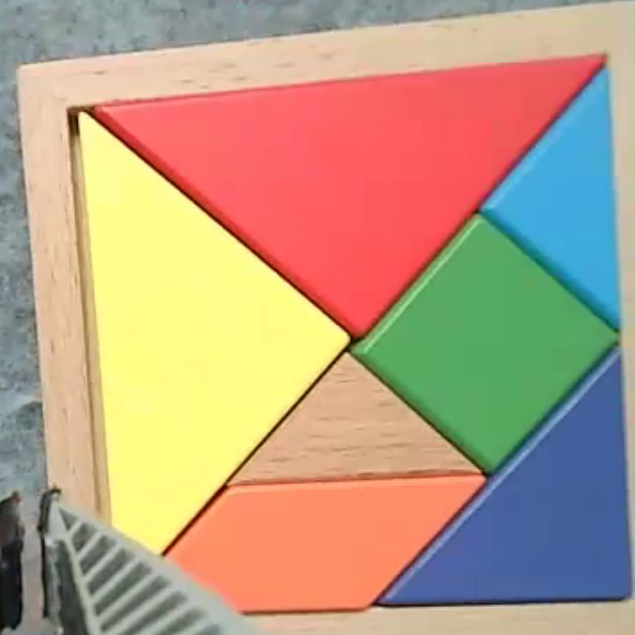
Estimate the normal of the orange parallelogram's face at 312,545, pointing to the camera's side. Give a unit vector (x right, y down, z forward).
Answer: (0.21, -0.05, -0.98)
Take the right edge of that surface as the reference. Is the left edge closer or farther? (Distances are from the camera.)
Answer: Closer.
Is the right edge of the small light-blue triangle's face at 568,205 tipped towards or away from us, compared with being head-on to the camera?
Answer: Away from us.
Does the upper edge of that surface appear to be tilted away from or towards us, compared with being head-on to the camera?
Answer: Away from us.
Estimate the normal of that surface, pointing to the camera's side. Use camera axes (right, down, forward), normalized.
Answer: (0.21, -0.08, -0.97)
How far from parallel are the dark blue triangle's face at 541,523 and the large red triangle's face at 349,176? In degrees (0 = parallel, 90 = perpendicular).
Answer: 3 degrees.
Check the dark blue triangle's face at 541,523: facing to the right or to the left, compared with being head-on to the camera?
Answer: To the right.
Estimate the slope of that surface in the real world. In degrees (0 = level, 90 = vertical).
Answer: 3 degrees.
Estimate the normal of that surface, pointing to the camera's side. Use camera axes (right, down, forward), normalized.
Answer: (0.21, -0.04, -0.98)
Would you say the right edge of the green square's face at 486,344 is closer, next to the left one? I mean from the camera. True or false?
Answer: False.
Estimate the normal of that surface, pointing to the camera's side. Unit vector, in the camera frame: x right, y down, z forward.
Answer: (0.20, -0.07, -0.98)
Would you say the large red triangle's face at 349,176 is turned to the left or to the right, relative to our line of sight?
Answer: To the right.
